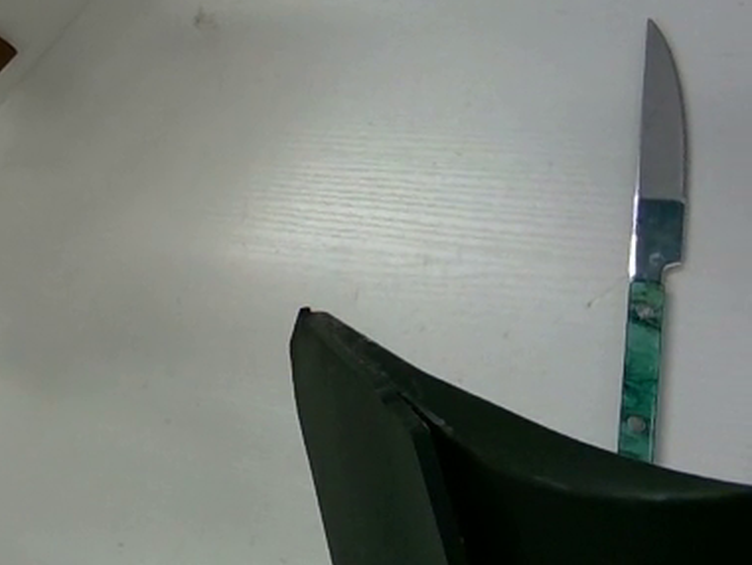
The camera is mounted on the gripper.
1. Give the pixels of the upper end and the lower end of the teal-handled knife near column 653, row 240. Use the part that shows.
column 672, row 21 and column 634, row 457
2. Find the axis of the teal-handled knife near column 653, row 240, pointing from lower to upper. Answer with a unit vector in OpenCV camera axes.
[0.16, -0.97, 0.18]
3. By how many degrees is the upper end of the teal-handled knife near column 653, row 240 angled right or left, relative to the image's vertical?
5 degrees right.
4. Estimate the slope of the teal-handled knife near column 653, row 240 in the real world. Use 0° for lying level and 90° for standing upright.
1 degree.
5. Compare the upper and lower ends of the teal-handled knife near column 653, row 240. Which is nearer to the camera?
The lower end.
